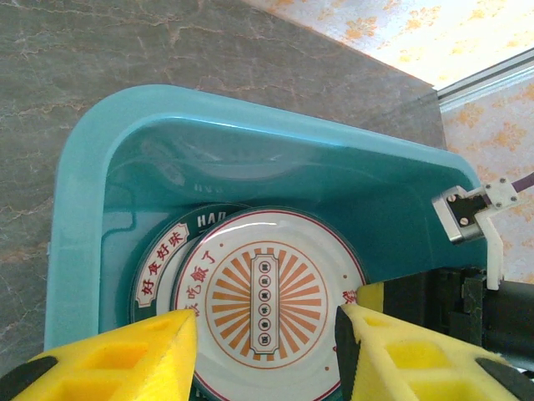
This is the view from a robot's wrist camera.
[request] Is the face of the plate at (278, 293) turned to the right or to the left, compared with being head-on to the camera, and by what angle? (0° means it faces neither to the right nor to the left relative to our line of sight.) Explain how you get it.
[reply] Normal (right, down, forward): (0.15, -0.24, -0.96)
Result: to the right by 11°
